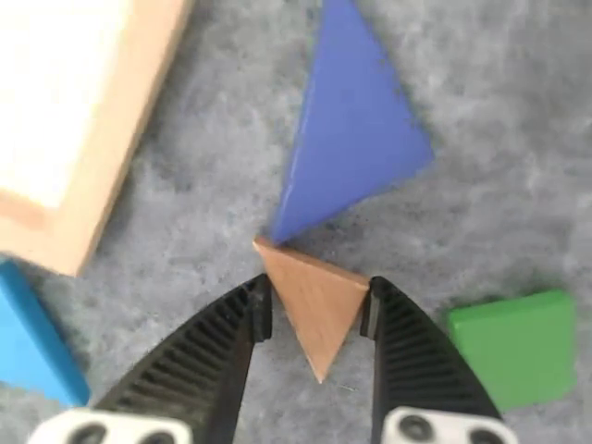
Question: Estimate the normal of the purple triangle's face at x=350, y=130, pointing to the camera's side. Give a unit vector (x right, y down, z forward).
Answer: [0.04, 0.35, -0.94]

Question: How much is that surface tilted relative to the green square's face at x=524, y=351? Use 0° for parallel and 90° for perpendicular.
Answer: 5 degrees

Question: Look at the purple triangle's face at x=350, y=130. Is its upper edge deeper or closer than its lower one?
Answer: Closer

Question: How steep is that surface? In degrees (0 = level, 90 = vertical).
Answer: 1 degree

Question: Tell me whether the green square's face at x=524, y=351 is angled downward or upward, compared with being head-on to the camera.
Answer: Downward

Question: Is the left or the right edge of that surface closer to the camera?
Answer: The left edge

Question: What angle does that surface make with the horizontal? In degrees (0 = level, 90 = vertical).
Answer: 5 degrees

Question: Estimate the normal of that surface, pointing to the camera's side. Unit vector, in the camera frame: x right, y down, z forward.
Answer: [0.12, 0.37, -0.92]

